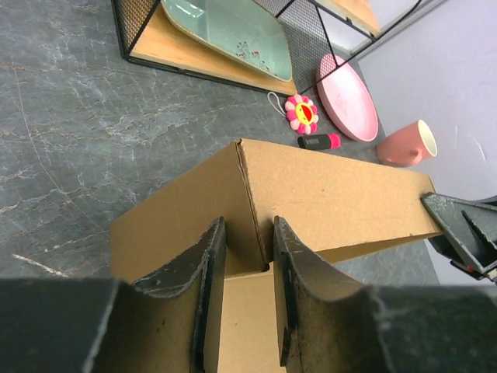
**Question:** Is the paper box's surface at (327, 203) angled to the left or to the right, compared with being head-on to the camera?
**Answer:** Right

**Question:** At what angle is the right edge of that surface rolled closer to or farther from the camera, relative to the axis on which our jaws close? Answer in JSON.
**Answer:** {"direction": "farther", "degrees": 41}

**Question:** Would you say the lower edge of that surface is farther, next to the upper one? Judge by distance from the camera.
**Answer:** No

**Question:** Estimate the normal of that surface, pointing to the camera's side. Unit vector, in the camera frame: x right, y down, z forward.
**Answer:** x=0.65, y=-0.27, z=-0.71

